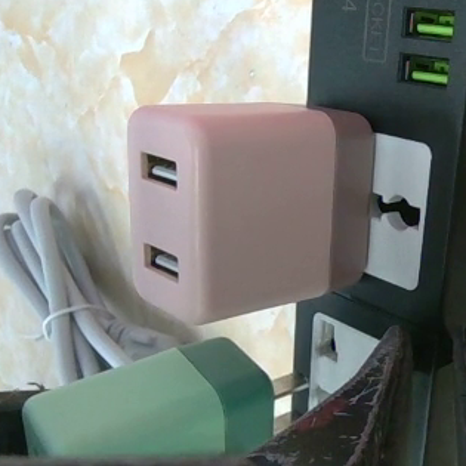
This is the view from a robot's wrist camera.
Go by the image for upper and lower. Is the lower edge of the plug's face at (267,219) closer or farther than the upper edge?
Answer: Farther.
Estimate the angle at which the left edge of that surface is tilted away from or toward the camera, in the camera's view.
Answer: Toward the camera by 33 deg.
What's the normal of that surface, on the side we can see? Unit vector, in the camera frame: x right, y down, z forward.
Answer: x=0.50, y=0.21, z=-0.84
